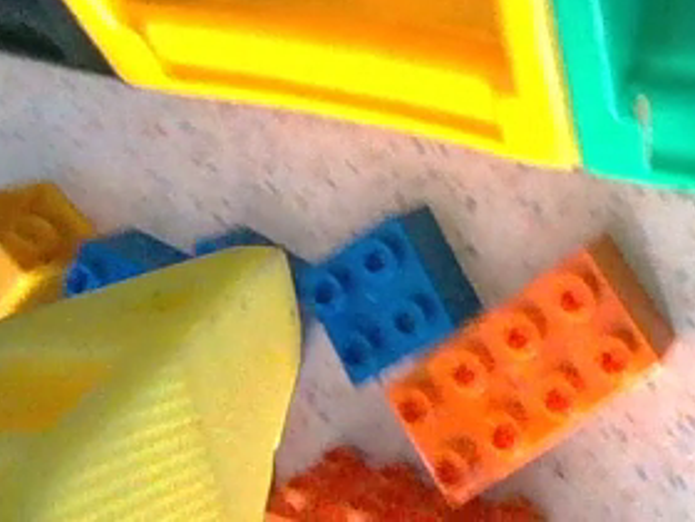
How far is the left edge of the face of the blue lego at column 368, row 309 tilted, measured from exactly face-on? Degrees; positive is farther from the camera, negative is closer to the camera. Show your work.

Normal (right, down, forward): [-0.44, 0.15, -0.88]
Result: 25

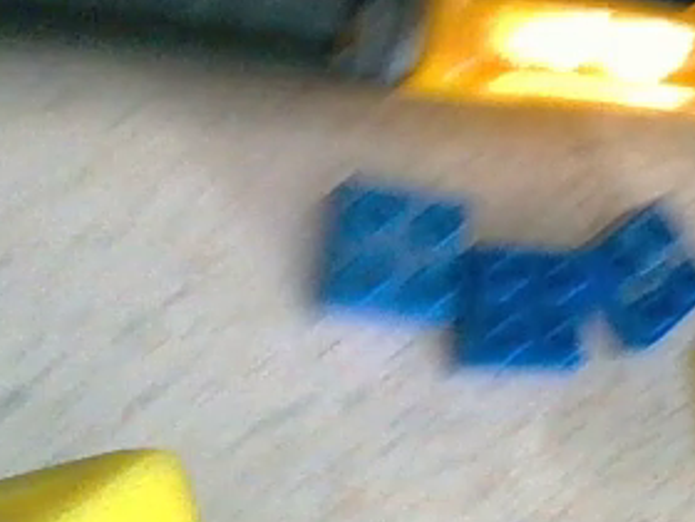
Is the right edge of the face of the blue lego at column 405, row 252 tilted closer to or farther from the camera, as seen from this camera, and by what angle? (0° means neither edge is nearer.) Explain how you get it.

Normal (right, down, forward): [0.19, -0.17, -0.97]
Result: Farther from the camera by 14°.

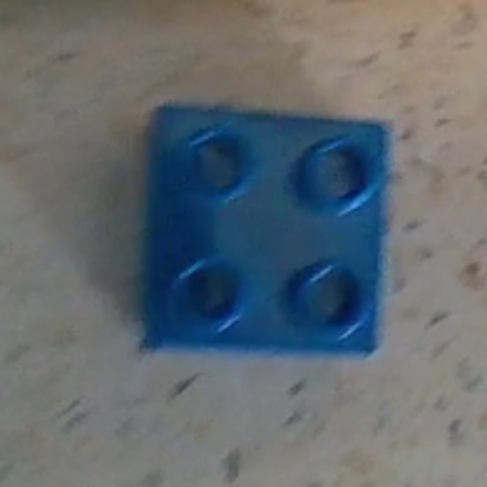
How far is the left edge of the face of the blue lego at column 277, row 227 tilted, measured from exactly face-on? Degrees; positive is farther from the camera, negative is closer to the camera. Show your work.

Normal (right, down, forward): [0.16, -0.04, -0.99]
Result: -11

